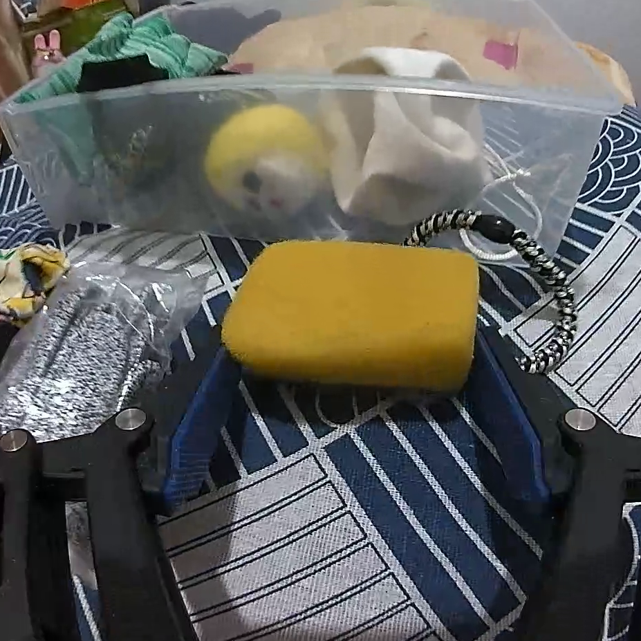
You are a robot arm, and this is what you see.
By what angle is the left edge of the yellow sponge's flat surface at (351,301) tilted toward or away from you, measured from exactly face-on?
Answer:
away by 7°
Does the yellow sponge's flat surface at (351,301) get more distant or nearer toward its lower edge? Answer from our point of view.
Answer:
nearer
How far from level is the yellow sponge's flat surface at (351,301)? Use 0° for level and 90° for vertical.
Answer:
4°
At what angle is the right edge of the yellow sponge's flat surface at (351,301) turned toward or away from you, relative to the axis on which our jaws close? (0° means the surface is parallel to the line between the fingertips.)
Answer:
toward by 6°
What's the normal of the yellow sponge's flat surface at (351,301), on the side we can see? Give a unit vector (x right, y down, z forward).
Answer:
(-0.16, -0.55, -0.82)
